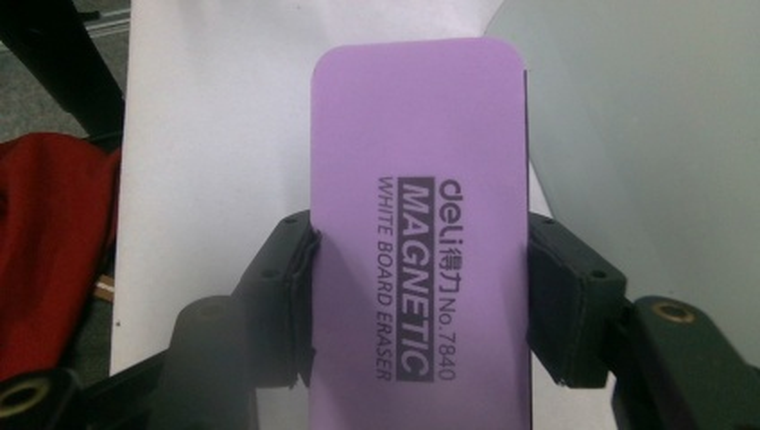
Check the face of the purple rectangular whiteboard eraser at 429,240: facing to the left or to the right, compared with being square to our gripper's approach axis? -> left
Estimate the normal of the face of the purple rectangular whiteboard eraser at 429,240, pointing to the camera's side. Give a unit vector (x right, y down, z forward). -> (-0.15, -0.05, -0.99)
